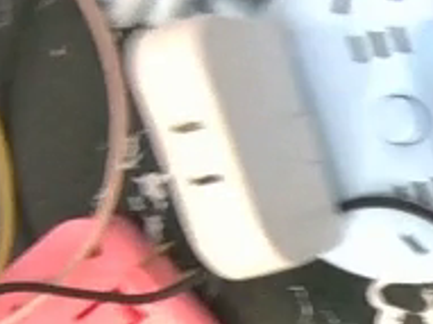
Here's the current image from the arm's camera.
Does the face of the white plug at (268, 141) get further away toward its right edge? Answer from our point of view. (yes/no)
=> yes
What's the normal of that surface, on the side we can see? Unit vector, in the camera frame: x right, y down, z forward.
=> x=0.83, y=-0.26, z=-0.49
